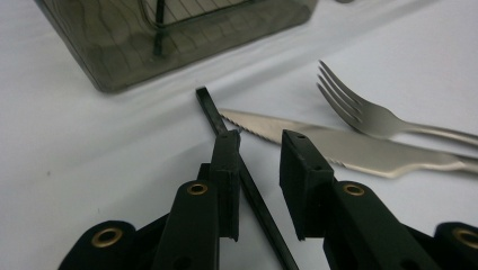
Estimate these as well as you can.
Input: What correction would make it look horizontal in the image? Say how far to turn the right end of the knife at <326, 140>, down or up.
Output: Turn it up by 14°.
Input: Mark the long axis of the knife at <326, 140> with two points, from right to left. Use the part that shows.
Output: <475, 179> and <218, 112>
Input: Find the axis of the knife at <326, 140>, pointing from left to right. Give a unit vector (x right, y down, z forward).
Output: x=0.97, y=0.25, z=-0.01
